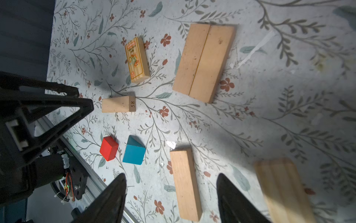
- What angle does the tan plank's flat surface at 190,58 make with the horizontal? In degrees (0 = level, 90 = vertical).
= 0 deg
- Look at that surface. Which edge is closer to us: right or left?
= Right
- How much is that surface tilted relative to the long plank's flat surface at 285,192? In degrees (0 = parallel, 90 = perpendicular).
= 0 deg
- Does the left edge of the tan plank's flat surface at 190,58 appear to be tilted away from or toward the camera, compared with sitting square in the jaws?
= Away
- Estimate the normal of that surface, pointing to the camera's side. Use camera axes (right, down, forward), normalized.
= x=-0.47, y=0.01, z=-0.88
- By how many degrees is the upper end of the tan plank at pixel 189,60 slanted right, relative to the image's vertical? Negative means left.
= 17
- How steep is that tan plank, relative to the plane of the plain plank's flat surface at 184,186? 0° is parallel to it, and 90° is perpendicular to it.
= 0 deg
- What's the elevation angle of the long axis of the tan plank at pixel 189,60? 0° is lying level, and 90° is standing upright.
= 0 deg
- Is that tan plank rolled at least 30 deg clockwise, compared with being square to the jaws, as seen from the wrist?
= No
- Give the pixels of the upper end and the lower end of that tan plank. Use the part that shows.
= 201,21 and 180,92
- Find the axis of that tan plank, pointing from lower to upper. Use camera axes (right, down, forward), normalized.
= x=0.30, y=-0.94, z=-0.18
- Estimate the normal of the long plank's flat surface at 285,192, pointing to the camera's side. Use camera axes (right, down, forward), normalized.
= x=-0.46, y=0.01, z=-0.89
